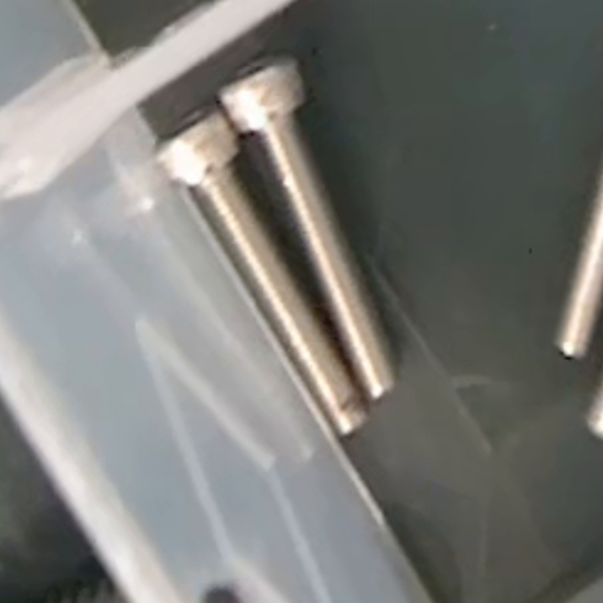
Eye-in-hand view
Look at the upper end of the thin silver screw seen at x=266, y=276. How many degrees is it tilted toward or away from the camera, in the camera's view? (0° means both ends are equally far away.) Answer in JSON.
{"direction": "toward", "degrees": 16}
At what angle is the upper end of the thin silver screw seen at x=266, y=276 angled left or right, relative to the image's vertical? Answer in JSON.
{"direction": "left", "degrees": 29}
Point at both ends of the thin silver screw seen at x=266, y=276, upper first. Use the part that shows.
x=183, y=128 and x=352, y=428
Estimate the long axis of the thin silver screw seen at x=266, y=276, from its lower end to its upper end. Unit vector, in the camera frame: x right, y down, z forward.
[-0.51, -0.81, -0.29]
